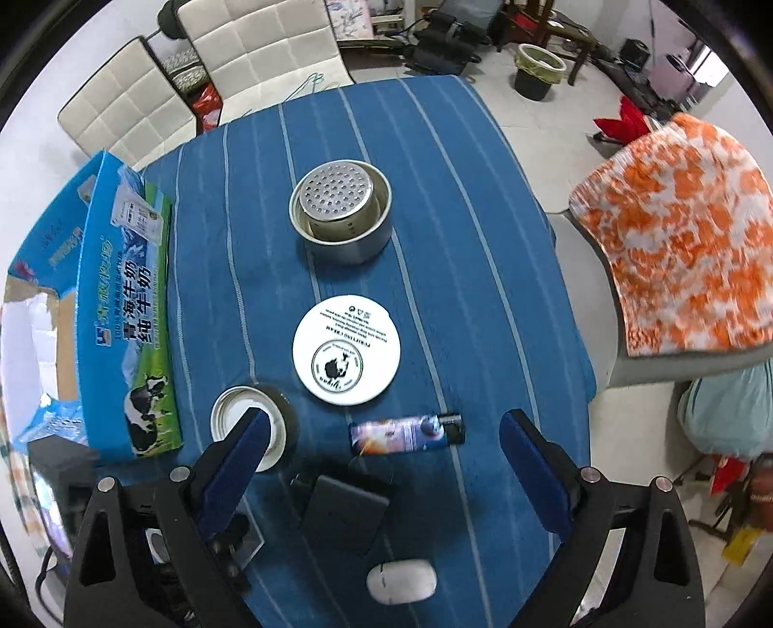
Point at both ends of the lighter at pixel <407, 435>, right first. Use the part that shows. <464, 426> and <349, 442>
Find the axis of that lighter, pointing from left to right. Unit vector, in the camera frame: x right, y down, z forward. x=0.99, y=-0.14, z=-0.03
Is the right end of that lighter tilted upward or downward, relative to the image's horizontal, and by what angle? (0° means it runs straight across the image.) upward by 8 deg
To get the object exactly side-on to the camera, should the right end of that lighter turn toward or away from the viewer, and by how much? turn it away from the viewer by 1 deg
